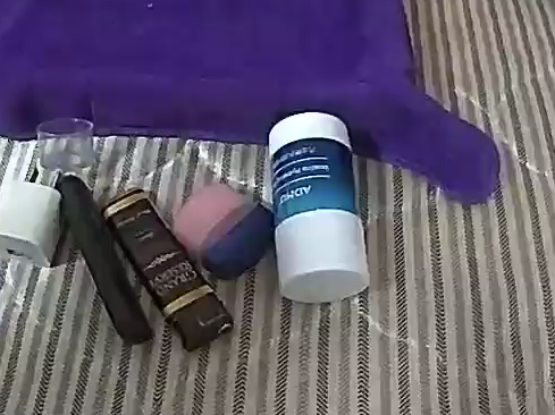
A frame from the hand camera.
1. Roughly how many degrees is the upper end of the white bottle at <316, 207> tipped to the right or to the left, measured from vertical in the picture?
5° to the left
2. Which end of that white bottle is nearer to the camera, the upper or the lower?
The lower end
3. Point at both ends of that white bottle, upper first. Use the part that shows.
<308, 112> and <324, 302>
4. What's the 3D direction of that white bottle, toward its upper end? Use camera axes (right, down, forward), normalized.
[-0.05, -0.90, 0.44]
